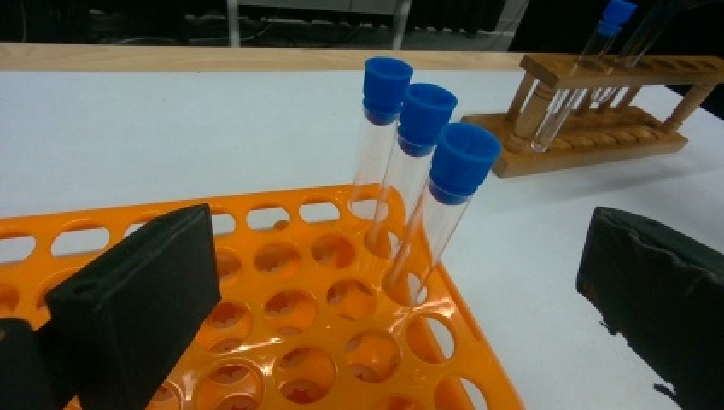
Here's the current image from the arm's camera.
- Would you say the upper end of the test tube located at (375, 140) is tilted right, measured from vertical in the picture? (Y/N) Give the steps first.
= Ends: upper (390, 57); lower (360, 217)
Result: Y
